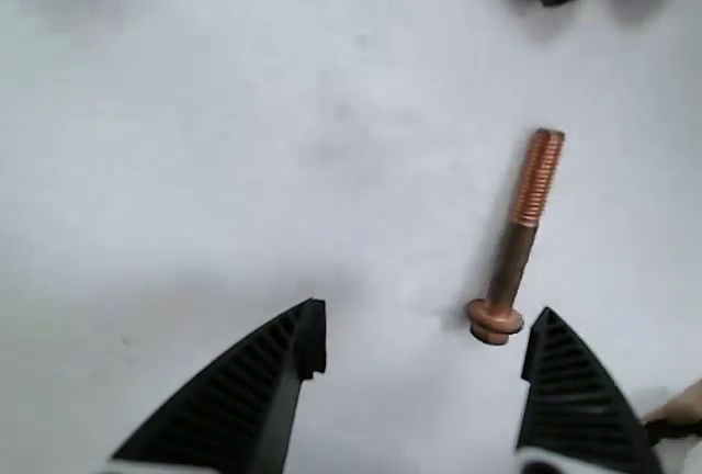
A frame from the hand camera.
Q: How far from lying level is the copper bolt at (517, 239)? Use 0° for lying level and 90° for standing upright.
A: 4°
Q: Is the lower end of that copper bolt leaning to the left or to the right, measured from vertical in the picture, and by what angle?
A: 16° left
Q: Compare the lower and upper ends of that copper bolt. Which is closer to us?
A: Upper
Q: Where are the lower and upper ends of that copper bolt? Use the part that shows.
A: (487, 344) and (549, 129)
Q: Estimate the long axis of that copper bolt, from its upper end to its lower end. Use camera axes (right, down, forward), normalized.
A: [-0.13, 0.92, 0.38]
